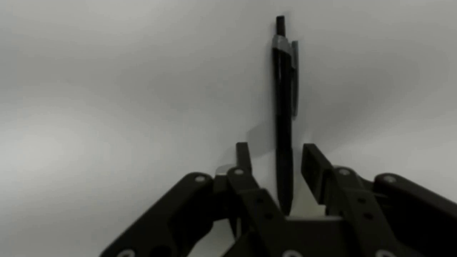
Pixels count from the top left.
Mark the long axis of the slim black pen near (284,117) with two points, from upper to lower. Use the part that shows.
(285,15) and (283,215)
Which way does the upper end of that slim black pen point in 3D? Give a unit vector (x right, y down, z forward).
[-0.07, -0.93, -0.36]
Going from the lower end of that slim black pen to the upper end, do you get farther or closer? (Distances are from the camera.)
Closer
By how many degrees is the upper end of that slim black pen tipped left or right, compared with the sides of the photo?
Right by 1°
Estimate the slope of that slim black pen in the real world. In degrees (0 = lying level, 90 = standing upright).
1°
